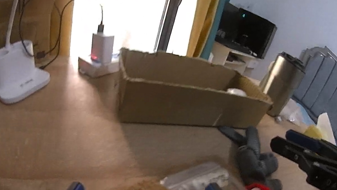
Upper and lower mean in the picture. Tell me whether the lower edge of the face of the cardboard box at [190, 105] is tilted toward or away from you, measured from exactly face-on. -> away from me
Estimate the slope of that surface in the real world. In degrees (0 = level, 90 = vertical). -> 83 degrees
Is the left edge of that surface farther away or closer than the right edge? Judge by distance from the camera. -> closer
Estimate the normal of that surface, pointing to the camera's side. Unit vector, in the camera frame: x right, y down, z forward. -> (0.21, 0.65, -0.73)
